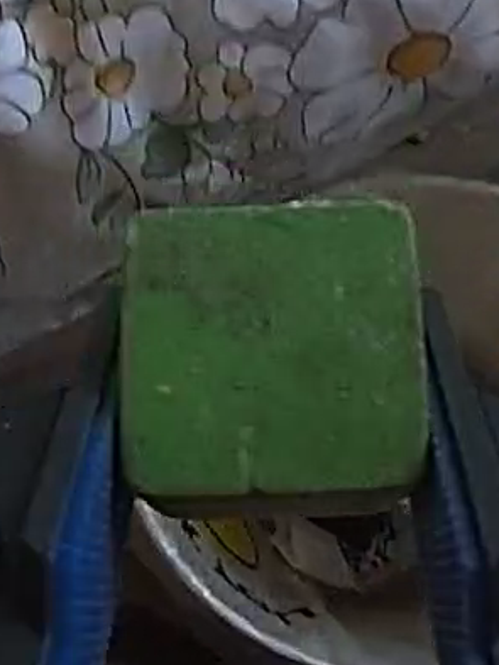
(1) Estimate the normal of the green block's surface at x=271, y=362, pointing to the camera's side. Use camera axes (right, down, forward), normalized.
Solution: x=-0.07, y=-0.24, z=-0.97
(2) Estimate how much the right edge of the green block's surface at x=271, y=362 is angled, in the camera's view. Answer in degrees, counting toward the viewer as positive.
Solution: 3
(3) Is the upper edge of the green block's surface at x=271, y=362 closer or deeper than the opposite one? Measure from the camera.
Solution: Deeper.
